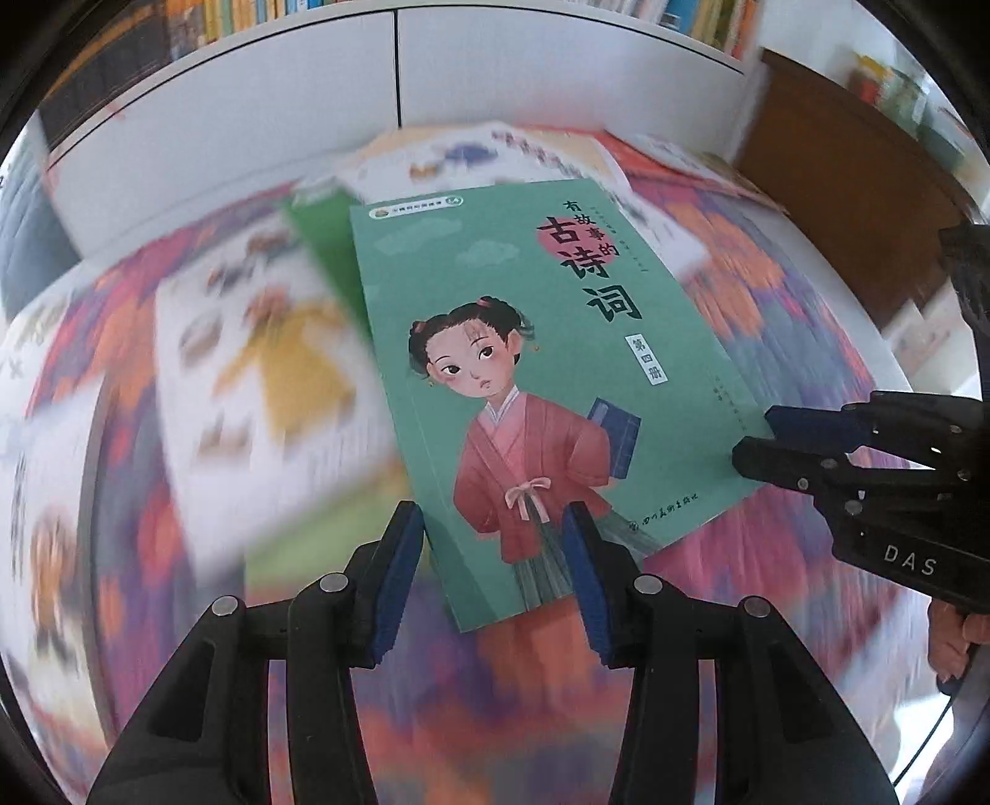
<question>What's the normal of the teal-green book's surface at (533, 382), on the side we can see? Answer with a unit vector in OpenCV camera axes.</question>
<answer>[0.06, -0.44, -0.90]</answer>
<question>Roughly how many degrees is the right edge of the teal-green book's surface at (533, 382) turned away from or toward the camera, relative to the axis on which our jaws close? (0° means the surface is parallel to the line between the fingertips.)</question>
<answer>away by 2 degrees</answer>
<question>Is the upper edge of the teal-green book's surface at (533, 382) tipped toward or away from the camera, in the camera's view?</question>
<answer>away</answer>
